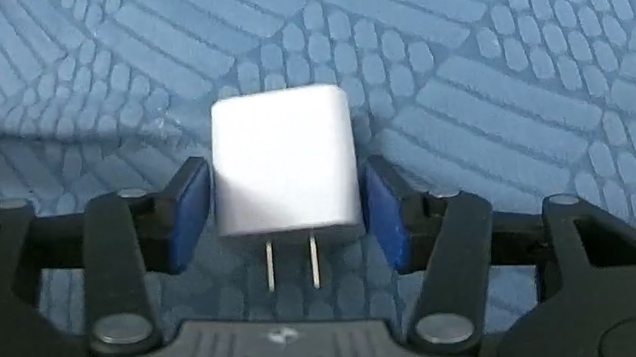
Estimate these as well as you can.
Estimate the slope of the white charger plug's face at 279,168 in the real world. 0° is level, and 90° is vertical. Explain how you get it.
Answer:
Normal (right, down, forward): x=-0.13, y=-0.26, z=-0.96
Up: x=-0.13, y=-0.29, z=-0.95
Result: 2 deg
